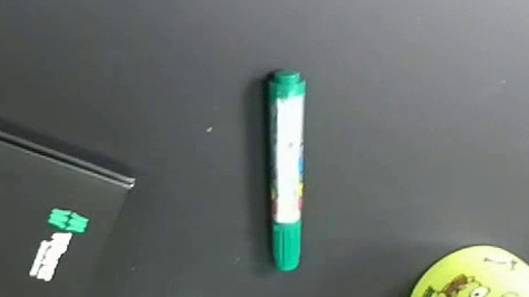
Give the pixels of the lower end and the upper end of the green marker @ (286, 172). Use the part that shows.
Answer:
(286, 270) and (287, 70)
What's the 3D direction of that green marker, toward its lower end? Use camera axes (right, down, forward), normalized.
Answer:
x=0.02, y=0.94, z=0.33
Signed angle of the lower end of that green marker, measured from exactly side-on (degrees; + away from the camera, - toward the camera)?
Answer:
21
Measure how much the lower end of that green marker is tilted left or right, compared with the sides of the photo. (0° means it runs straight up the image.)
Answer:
0°
